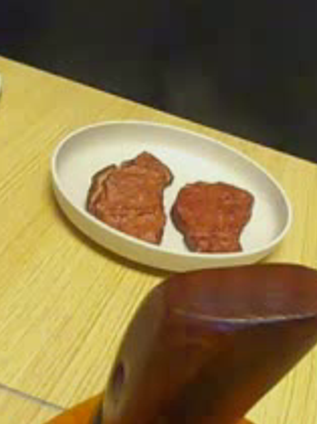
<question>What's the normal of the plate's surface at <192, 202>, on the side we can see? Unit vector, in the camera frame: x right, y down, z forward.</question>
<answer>[0.24, -0.80, -0.56]</answer>
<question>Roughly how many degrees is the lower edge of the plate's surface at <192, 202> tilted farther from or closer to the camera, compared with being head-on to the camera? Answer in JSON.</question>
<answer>{"direction": "closer", "degrees": 57}</answer>
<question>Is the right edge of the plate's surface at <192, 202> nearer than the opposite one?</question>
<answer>No.</answer>
